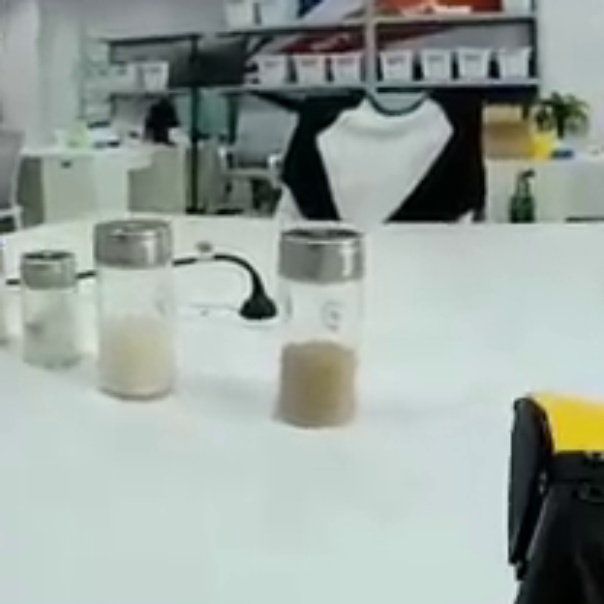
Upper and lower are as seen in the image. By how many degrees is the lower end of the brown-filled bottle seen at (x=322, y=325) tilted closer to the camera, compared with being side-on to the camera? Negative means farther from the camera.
-19

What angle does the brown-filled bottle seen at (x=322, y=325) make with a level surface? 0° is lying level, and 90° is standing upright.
90 deg.

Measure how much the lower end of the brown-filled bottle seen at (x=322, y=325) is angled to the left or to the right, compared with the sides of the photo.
Left by 2 deg.

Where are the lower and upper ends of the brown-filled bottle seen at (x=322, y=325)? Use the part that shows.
(x=316, y=428) and (x=324, y=222)

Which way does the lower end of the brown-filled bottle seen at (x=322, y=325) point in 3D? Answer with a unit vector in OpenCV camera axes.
(-0.02, 0.96, 0.29)

